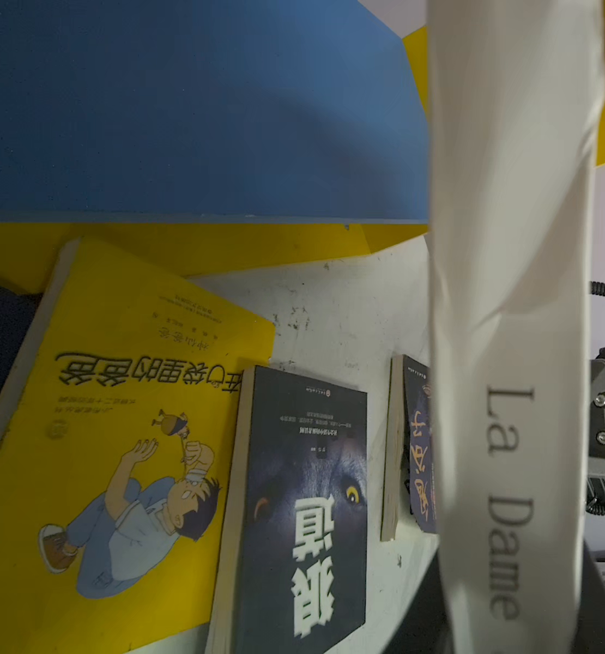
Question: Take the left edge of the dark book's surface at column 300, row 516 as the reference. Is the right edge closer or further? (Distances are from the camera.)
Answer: further

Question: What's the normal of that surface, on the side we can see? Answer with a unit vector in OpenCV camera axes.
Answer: (0.74, -0.22, -0.64)

